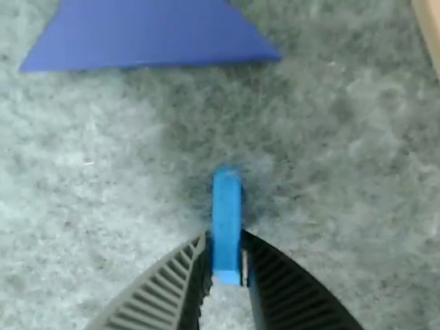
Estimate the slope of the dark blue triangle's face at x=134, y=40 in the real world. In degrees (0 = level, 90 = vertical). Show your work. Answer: Normal (right, down, forward): x=-0.06, y=0.30, z=-0.95
Up: x=-0.05, y=0.36, z=-0.93
Result: 4 degrees
